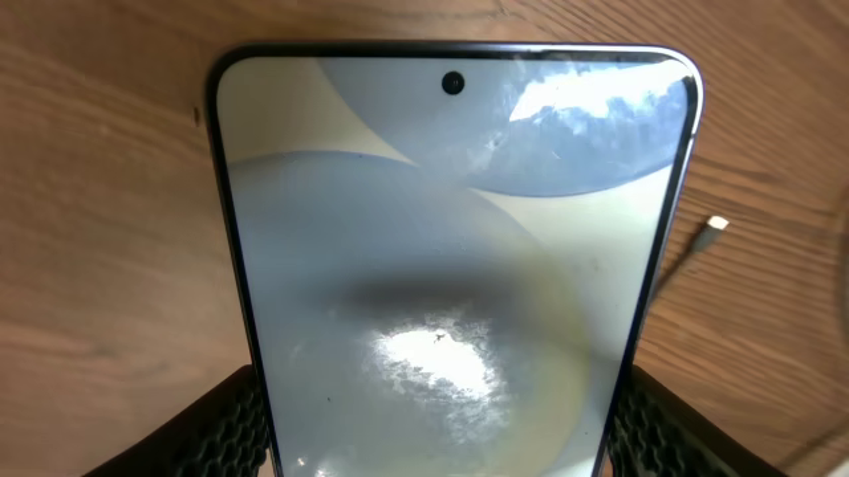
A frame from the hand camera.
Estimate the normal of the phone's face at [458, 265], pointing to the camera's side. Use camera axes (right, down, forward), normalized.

[-0.01, 0.37, -0.93]

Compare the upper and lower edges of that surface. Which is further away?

the lower edge

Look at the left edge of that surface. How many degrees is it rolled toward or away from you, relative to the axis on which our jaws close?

0°

